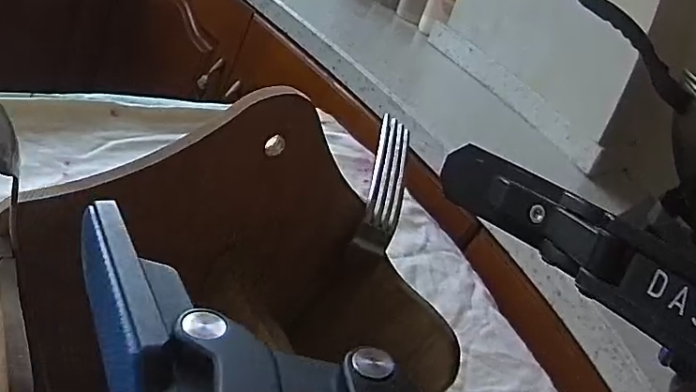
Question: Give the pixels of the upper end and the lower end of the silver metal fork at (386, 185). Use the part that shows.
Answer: (397, 116) and (372, 253)

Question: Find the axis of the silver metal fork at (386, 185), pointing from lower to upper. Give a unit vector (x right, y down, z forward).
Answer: x=0.19, y=-0.96, z=0.20

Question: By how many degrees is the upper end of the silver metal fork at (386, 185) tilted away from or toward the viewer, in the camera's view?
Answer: away by 13°

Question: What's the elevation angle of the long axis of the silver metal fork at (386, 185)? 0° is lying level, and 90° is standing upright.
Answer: 46°

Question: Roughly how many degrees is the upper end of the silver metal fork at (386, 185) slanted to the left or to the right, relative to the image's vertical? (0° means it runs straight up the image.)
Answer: right by 10°

